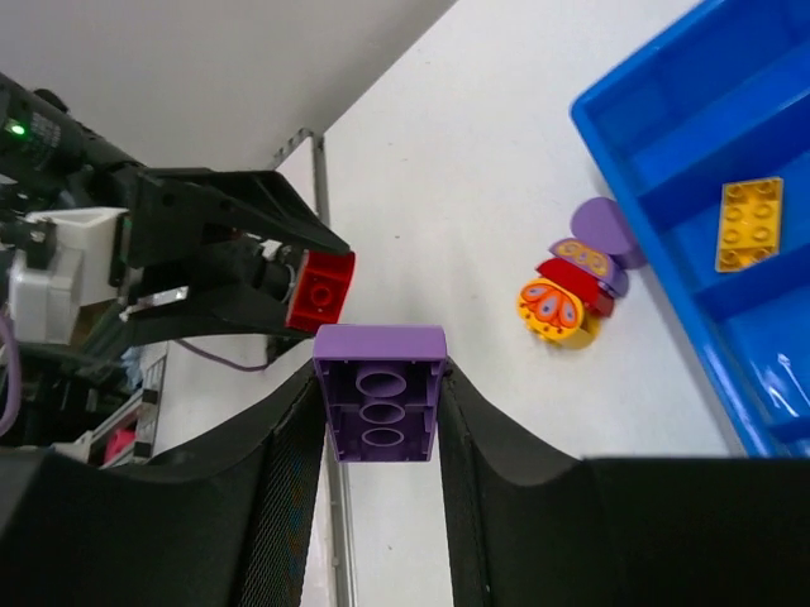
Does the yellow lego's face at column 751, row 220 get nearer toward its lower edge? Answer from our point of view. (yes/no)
Yes.
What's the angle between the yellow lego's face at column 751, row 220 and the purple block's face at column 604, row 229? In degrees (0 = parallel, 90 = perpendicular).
3 deg.
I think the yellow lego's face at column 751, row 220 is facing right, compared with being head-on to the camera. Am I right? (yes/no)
No.
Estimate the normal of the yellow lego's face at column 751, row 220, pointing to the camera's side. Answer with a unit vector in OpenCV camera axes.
x=-0.64, y=-0.36, z=-0.67
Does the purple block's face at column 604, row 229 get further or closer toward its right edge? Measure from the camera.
Closer.
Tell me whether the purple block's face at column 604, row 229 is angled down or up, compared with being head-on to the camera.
Up.
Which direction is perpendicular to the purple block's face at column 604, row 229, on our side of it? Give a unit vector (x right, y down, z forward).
x=-0.67, y=-0.32, z=-0.67
